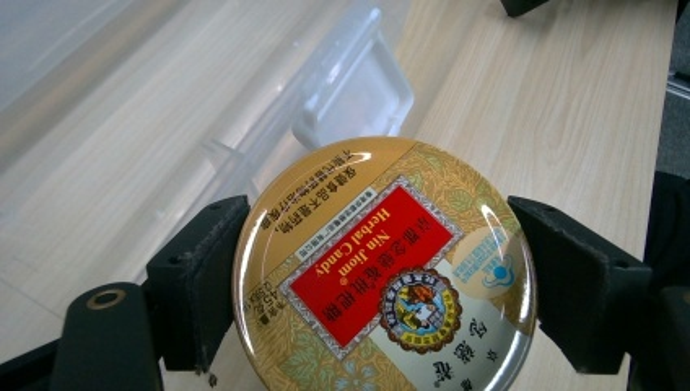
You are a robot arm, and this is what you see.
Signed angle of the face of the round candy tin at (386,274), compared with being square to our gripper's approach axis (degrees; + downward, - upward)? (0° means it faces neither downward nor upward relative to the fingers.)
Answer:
-35
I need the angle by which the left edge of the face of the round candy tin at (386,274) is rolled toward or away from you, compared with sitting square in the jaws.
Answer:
0 degrees.
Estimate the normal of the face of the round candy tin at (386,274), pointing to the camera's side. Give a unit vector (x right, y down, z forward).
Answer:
x=0.01, y=-0.30, z=-0.95
